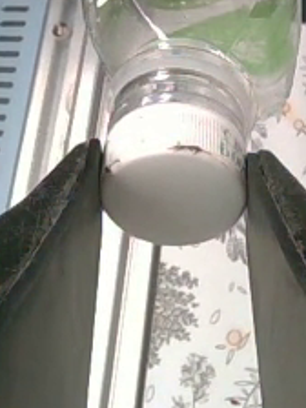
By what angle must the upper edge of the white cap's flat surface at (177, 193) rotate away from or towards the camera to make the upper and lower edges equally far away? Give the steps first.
Normal (right, down, forward): [-0.03, 0.69, -0.73]
Result: Turn it 43° away from the camera.
